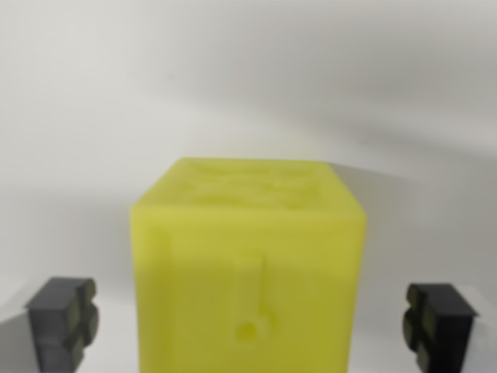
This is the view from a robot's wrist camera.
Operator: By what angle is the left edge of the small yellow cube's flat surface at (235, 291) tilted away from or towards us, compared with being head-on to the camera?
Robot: 4 degrees away
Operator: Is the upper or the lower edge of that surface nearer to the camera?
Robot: Upper
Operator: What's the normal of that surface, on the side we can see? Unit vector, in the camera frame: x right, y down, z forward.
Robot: [-0.03, 0.28, -0.96]
